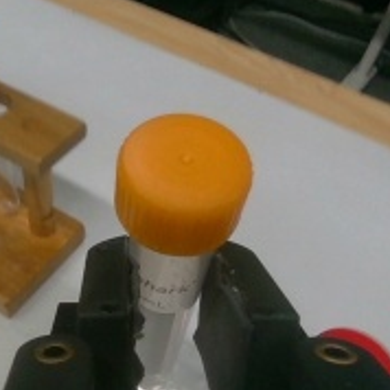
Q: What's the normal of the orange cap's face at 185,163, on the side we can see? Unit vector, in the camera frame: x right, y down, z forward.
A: x=0.17, y=-0.54, z=-0.82
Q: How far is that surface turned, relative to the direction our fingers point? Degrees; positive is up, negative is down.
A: 44
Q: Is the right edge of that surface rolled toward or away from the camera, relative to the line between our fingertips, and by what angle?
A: Away from the camera by 2 deg
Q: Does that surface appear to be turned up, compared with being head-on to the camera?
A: Yes
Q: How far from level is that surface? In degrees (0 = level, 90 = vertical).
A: 12 deg
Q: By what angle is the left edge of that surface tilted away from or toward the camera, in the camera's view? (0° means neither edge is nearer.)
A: Toward the camera by 11 deg
